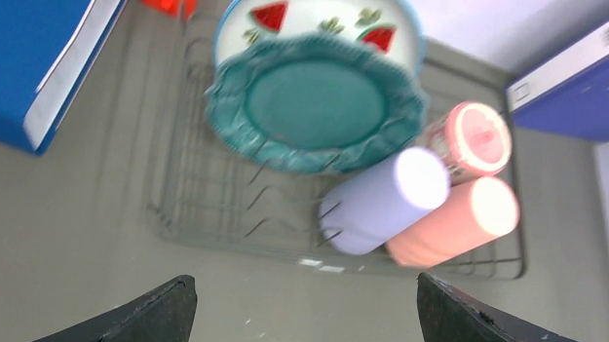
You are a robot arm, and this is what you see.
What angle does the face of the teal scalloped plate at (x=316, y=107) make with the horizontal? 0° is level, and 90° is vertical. 86°
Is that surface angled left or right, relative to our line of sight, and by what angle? left by 4°
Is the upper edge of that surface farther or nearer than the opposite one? nearer
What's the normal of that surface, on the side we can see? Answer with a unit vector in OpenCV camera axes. [-0.05, 0.87, -0.49]
